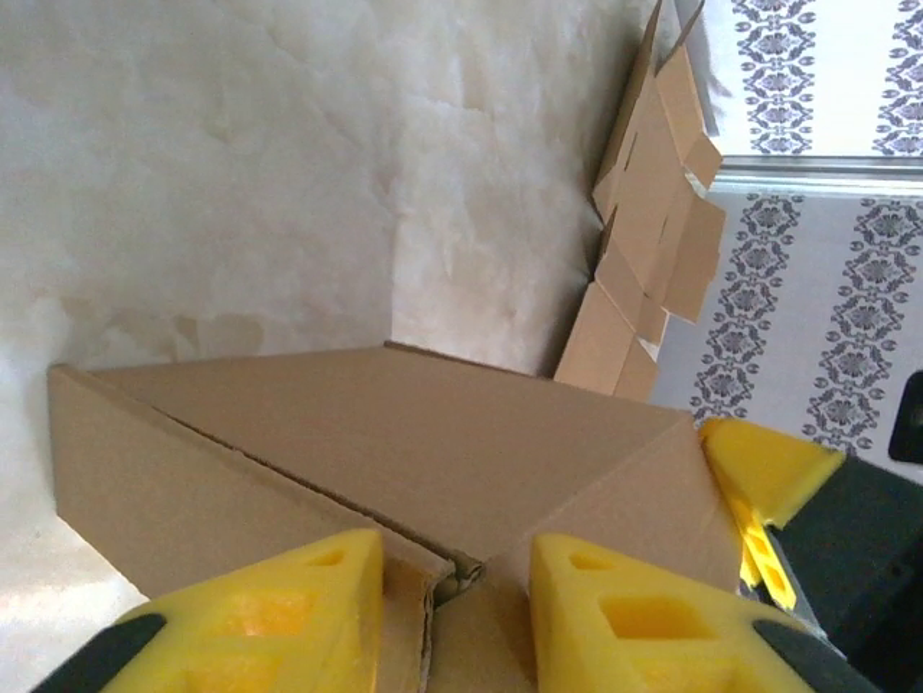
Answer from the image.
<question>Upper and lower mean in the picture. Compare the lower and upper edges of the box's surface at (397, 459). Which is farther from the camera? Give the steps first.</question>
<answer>Normal (right, down, forward): (0.08, -0.98, -0.16)
Result: the upper edge</answer>
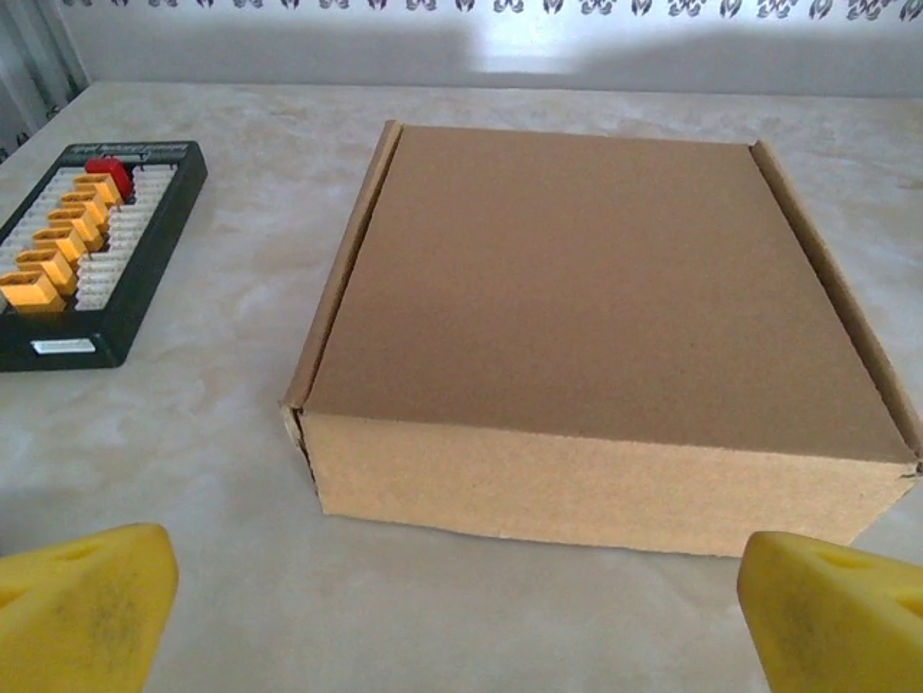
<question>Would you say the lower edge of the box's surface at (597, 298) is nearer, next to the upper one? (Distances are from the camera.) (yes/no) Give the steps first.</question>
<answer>Normal (right, down, forward): (0.02, -0.69, -0.73)
Result: yes</answer>
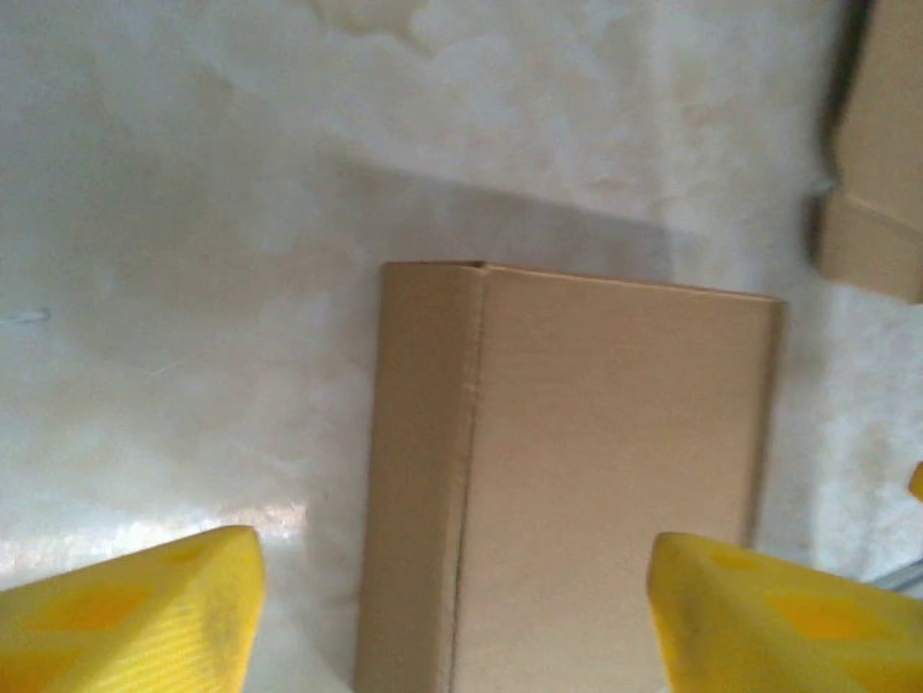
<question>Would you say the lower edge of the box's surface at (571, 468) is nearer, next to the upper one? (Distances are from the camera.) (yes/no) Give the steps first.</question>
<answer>Normal (right, down, forward): (0.55, 0.12, -0.83)
Result: no</answer>
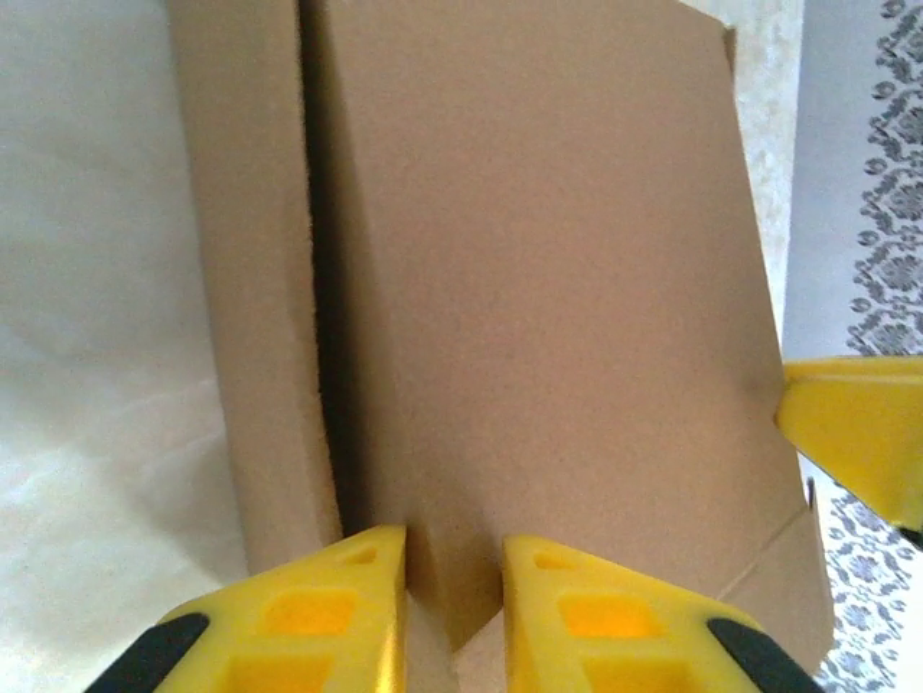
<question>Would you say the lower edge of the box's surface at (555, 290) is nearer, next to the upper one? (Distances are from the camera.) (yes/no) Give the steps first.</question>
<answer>Normal (right, down, forward): (0.64, -0.08, -0.76)
Result: yes</answer>
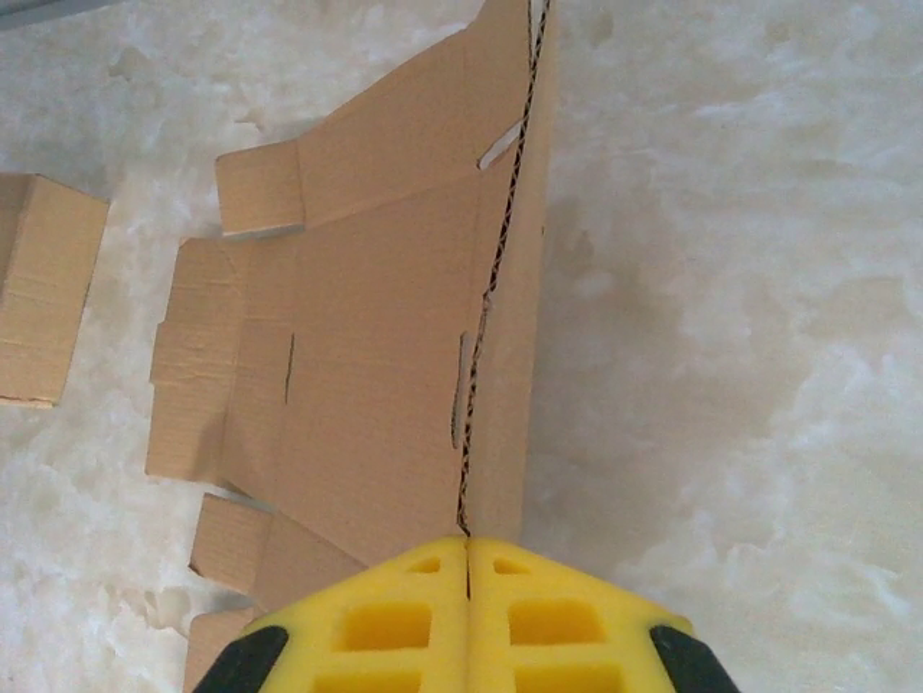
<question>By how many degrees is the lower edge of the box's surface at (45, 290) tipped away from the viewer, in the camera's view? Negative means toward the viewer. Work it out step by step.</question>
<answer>Normal (right, down, forward): (0.90, 0.14, -0.42)
Result: 5</answer>
